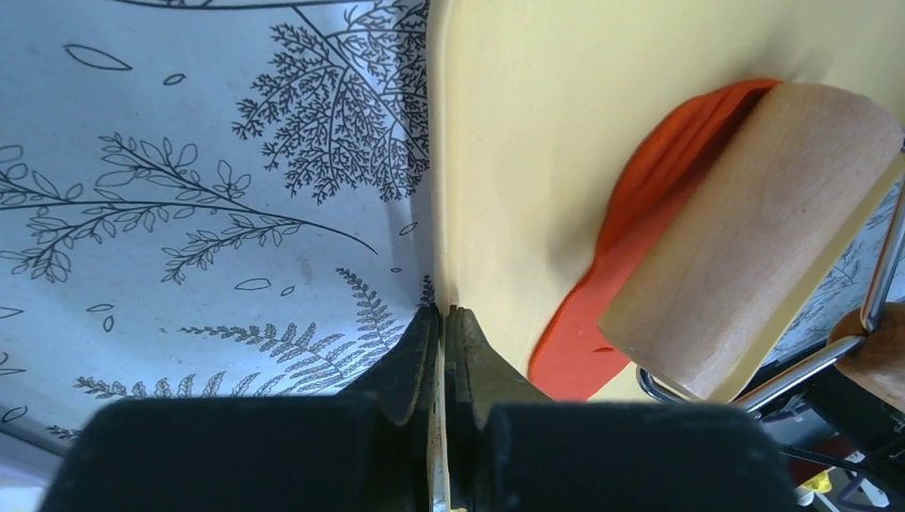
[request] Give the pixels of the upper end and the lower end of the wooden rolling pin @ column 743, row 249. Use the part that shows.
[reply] column 855, row 94 and column 653, row 375
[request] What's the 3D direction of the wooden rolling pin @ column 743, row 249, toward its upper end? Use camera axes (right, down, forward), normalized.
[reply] (0.52, -0.84, -0.14)
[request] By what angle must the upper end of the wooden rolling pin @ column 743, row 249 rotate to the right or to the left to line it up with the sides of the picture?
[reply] turn it left by 36°
